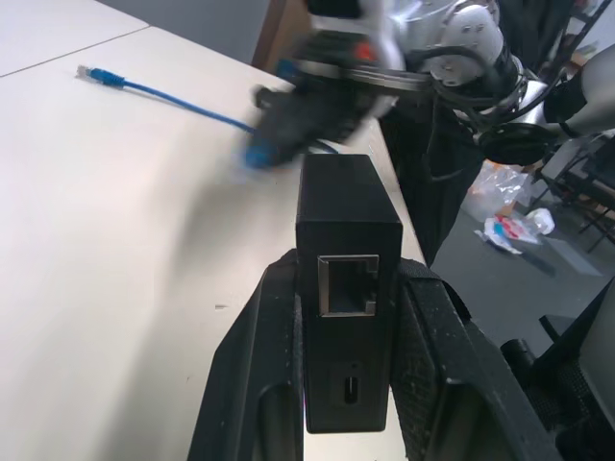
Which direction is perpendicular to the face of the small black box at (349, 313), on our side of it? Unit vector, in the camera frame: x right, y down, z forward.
(0.00, 0.30, -0.95)
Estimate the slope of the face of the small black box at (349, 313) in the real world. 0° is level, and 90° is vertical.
71 degrees
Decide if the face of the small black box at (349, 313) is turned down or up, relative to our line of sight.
down
